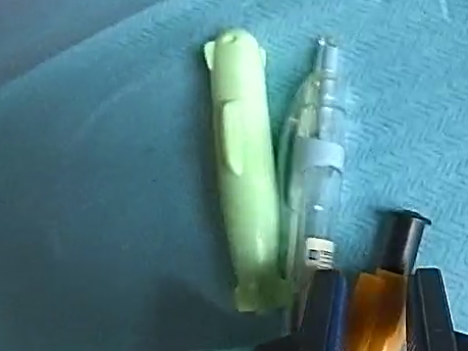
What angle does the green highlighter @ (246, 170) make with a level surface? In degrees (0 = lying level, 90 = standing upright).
4°.
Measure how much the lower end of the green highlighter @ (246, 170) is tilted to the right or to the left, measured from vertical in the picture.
Right by 7°.
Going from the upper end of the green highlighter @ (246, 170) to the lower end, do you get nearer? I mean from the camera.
Yep.
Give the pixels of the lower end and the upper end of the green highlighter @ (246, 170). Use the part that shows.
(266, 310) and (231, 29)
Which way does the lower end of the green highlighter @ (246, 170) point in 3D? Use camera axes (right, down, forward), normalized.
(0.12, 0.98, -0.13)
